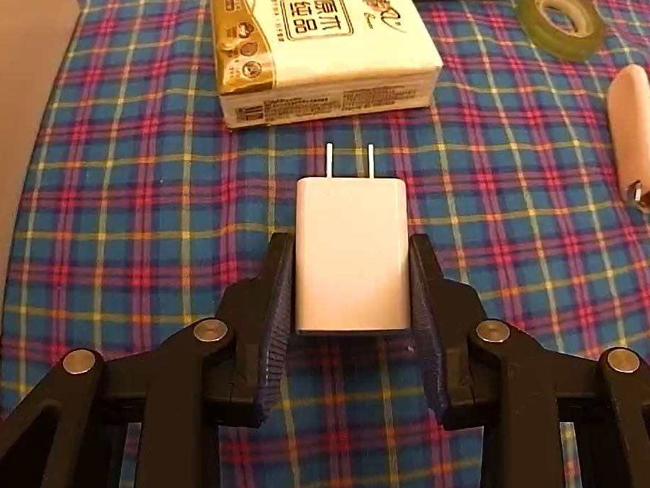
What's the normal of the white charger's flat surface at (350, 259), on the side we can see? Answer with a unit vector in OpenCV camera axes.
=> (0.01, -0.17, -0.99)
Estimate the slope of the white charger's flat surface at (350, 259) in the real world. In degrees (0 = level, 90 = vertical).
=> 7 deg
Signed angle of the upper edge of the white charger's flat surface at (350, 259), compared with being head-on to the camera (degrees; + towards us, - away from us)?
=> -8
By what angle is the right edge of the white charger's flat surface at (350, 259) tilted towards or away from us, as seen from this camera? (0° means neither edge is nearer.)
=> 4 deg away
